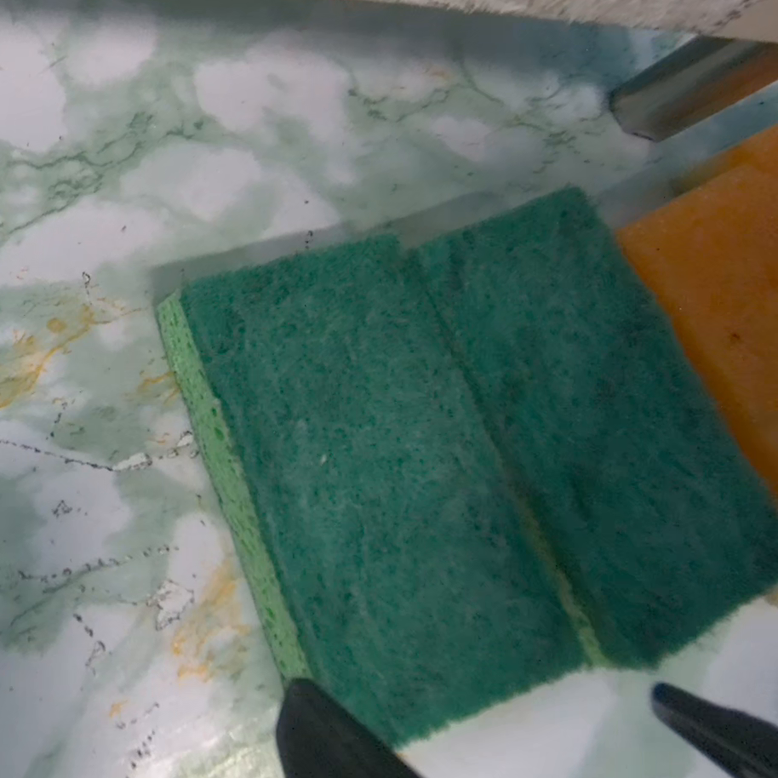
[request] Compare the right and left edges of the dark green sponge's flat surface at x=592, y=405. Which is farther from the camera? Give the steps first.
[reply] Normal (right, down, forward): x=0.65, y=-0.22, z=-0.73
Result: the right edge
